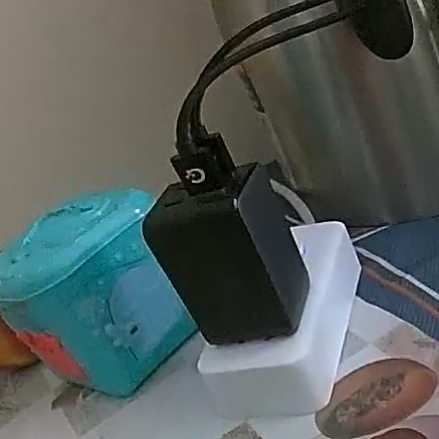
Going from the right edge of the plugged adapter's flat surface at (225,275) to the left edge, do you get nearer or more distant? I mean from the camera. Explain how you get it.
Normal (right, down, forward): [-0.19, 0.50, -0.84]
Result: More distant.

